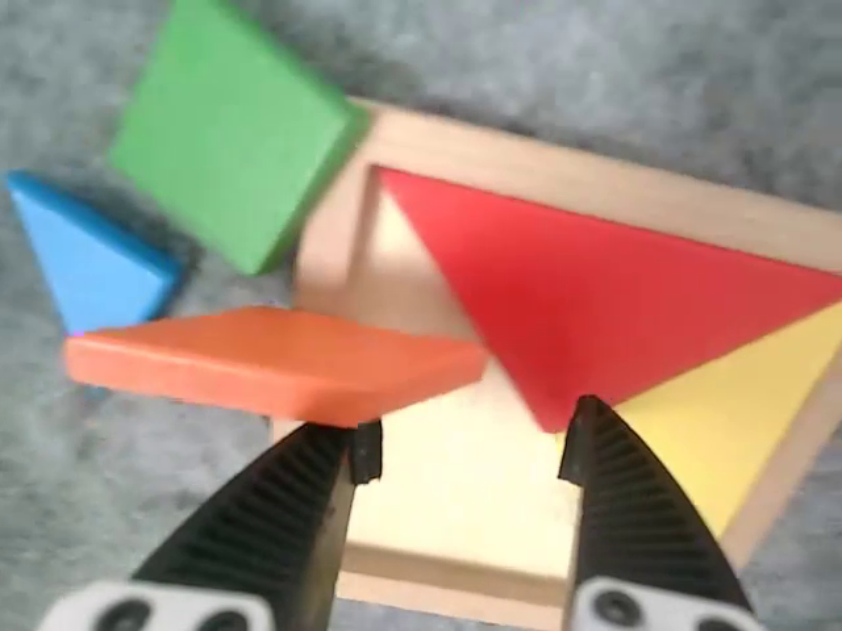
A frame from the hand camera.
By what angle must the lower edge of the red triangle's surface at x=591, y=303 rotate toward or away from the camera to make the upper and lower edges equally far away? turn it 24° toward the camera
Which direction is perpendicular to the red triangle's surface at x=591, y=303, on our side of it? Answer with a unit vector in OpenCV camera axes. x=-0.06, y=0.43, z=-0.90
